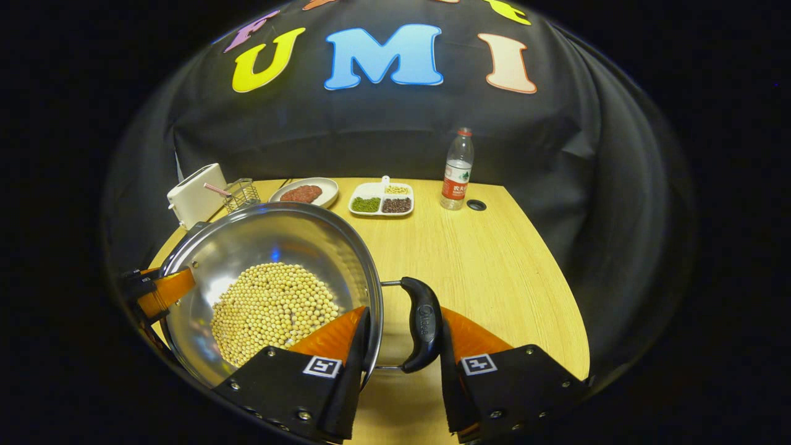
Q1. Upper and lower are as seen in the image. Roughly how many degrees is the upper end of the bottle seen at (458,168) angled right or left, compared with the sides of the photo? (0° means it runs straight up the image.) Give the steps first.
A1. Ends: upper (465,127); lower (449,209)
Result: right by 11°

